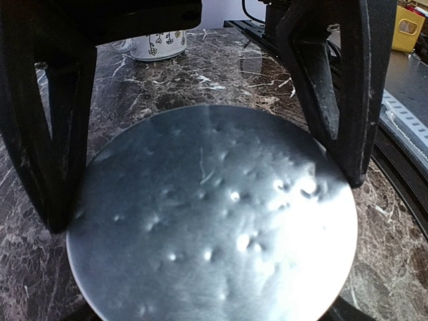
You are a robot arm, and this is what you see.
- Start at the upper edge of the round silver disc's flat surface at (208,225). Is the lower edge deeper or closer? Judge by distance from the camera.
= closer
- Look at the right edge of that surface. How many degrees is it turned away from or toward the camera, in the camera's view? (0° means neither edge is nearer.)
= toward the camera by 2°
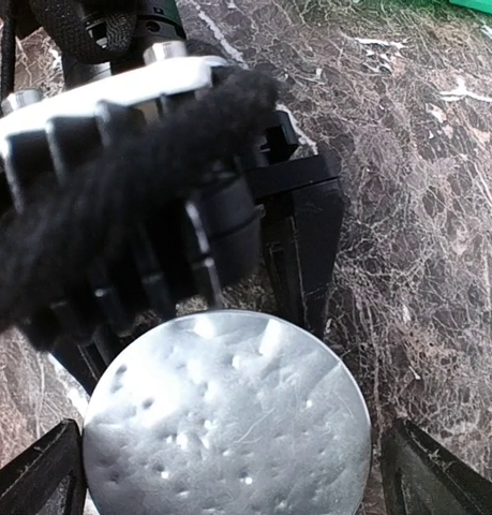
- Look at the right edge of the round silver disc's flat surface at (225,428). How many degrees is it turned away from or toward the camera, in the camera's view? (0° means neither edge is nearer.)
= 0°
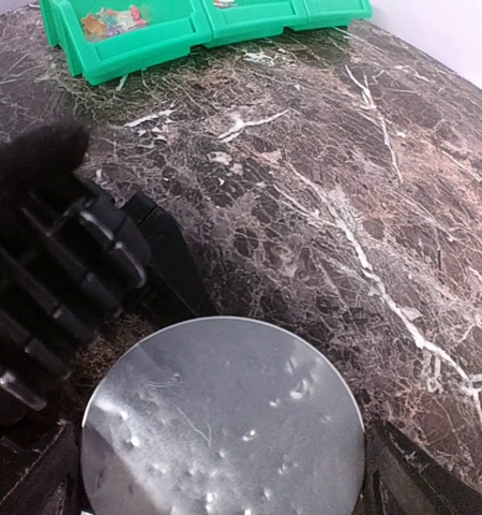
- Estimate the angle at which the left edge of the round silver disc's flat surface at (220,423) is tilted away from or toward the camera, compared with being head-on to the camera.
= toward the camera by 1°
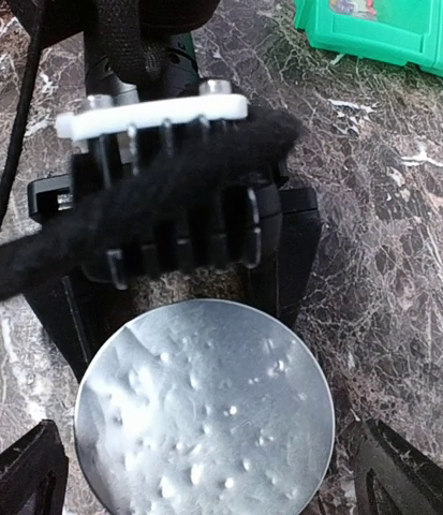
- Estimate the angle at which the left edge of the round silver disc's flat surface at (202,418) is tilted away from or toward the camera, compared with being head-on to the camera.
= toward the camera by 4°
